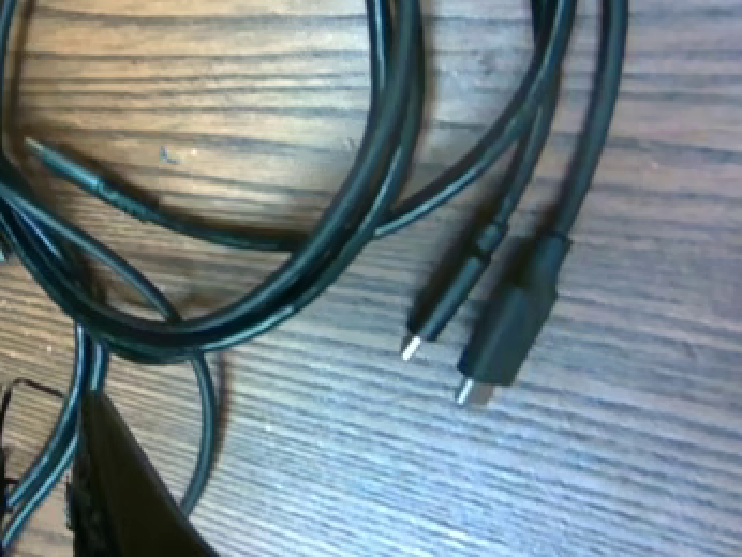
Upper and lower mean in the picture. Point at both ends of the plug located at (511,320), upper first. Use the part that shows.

(557,233) and (466,406)

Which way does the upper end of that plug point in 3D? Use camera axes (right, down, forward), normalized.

x=0.37, y=-0.87, z=-0.34

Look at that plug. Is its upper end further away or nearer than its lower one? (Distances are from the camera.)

nearer

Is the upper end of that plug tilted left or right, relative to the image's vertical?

right

